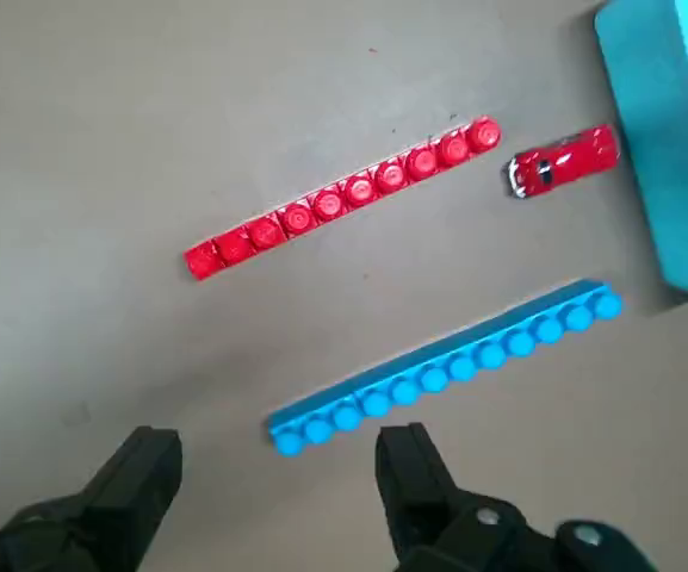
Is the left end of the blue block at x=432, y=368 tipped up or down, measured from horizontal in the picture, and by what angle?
23 degrees down
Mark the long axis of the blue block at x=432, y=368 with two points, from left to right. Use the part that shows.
x=271, y=437 and x=614, y=289
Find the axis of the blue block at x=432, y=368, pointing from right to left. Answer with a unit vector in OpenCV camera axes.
(-0.92, 0.40, -0.06)
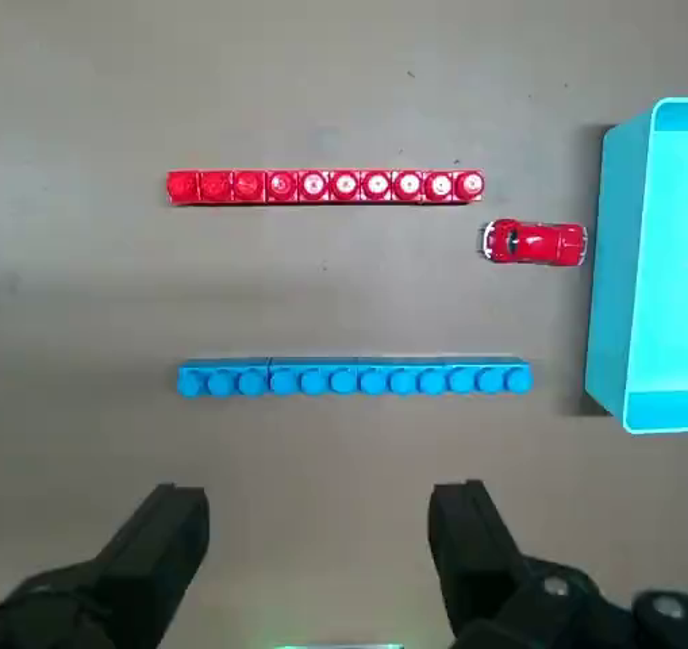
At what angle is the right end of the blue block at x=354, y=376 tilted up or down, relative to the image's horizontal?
0 degrees
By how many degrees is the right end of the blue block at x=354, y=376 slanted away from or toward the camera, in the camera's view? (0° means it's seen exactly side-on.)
5 degrees away from the camera
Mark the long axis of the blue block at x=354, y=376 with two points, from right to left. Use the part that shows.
x=531, y=375 and x=177, y=378
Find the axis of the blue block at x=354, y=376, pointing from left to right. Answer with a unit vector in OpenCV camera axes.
(1.00, 0.00, 0.06)
